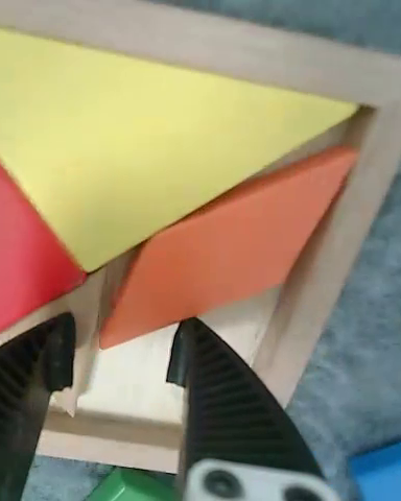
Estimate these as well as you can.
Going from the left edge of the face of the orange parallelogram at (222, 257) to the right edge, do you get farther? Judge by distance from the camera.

Yep

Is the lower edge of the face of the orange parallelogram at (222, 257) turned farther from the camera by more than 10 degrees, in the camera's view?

Yep

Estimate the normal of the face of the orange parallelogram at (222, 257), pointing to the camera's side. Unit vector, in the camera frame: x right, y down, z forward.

[0.18, 0.45, -0.87]

